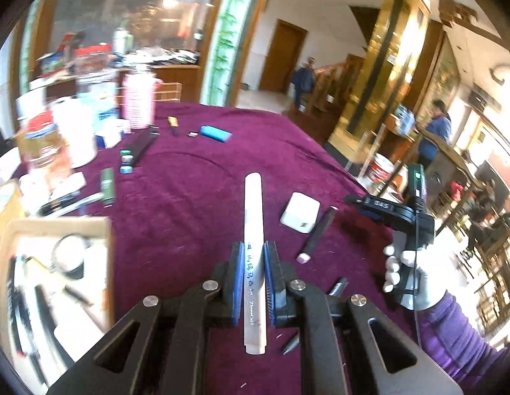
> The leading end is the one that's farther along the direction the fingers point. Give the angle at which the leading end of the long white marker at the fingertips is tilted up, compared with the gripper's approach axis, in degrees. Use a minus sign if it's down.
41
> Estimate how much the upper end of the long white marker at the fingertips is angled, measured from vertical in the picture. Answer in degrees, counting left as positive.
1
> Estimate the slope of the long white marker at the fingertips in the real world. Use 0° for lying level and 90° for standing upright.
15°
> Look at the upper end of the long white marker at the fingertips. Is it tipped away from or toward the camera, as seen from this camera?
Away from the camera
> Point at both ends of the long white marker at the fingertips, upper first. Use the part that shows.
(253, 172) and (255, 354)
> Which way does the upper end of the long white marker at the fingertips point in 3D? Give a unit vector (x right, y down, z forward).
(-0.01, -0.84, 0.54)
